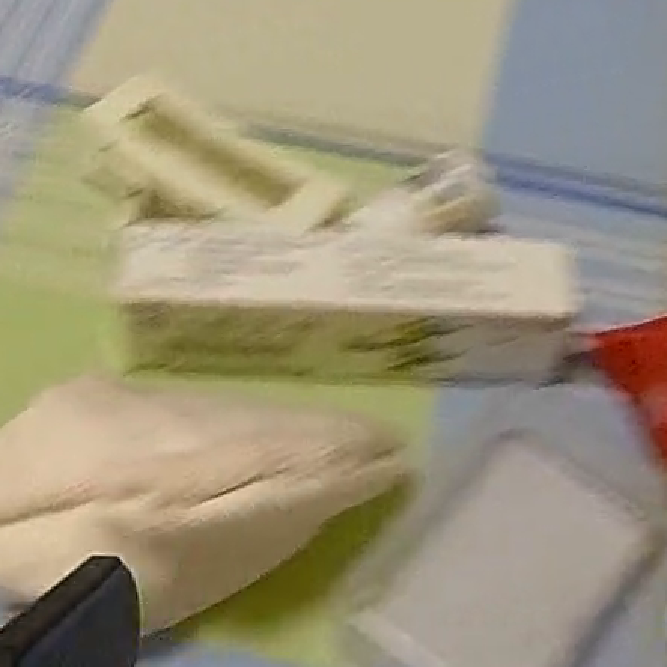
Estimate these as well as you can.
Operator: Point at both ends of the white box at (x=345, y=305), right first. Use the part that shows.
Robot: (x=577, y=312) and (x=113, y=299)
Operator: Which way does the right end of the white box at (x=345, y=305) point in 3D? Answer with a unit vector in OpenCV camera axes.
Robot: x=1.00, y=0.03, z=0.04
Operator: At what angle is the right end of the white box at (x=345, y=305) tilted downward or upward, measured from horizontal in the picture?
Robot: 2° down.
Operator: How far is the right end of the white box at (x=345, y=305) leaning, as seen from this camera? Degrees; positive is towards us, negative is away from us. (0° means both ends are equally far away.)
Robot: -3
